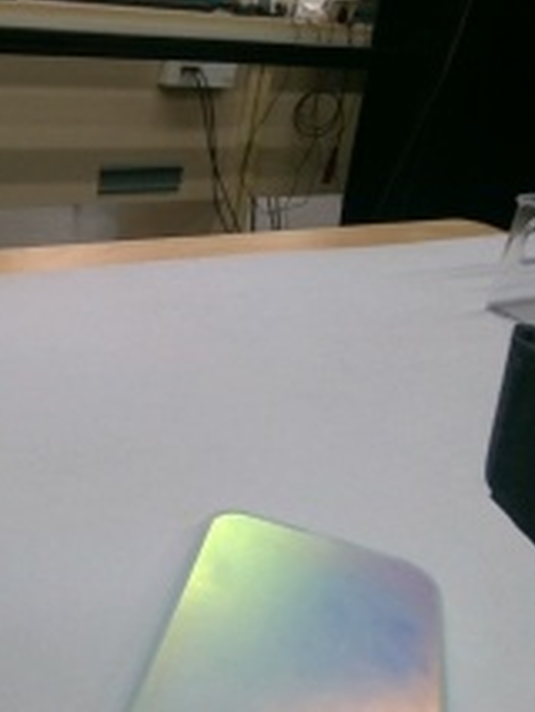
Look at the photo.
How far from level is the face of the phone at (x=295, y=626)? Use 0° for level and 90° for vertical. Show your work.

Normal (right, down, forward): (0.19, -0.88, -0.43)
Up: (0.20, -0.88, -0.44)
Result: 0°

